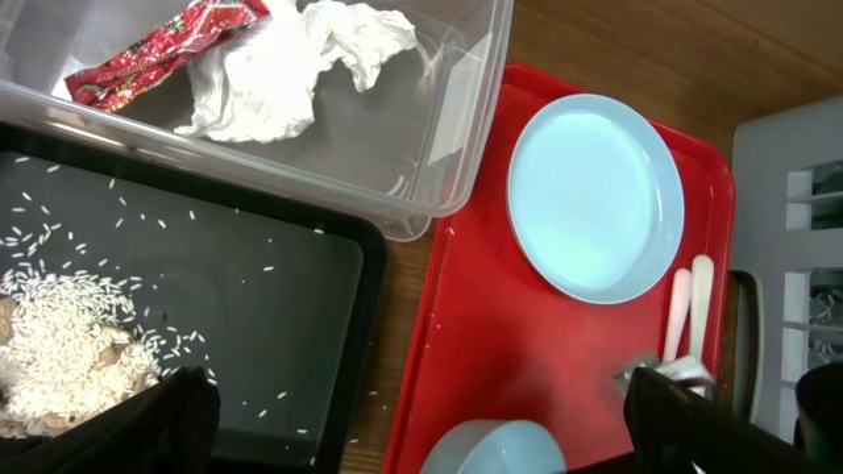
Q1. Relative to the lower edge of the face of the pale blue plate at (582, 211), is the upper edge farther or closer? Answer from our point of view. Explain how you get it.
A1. Normal (right, down, forward): x=0.27, y=-0.09, z=-0.96
Result: farther

